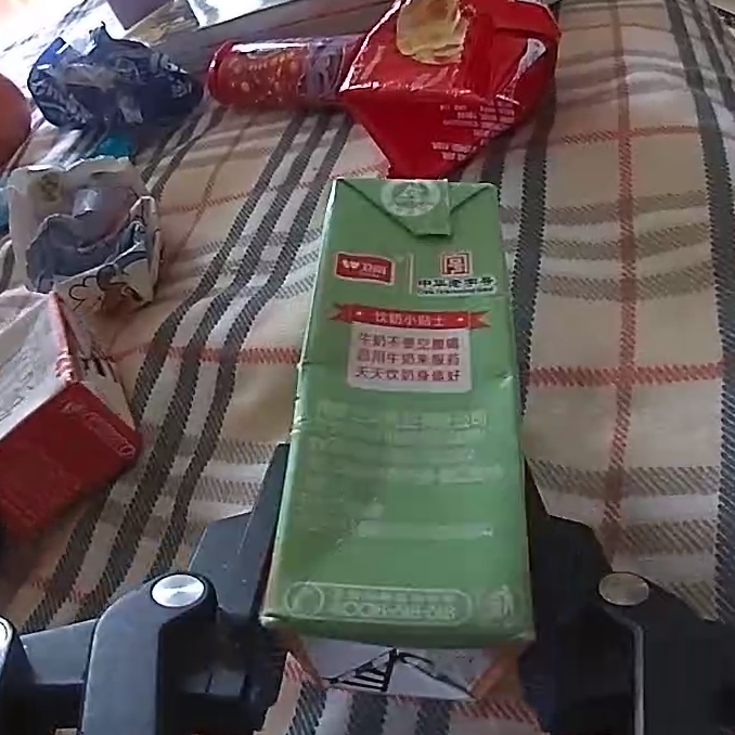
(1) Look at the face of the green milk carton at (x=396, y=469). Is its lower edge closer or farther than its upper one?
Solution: Closer
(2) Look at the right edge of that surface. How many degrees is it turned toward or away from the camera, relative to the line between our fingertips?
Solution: Away by 1 degree
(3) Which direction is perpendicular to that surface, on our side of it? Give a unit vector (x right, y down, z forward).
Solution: x=-0.01, y=-0.61, z=-0.79
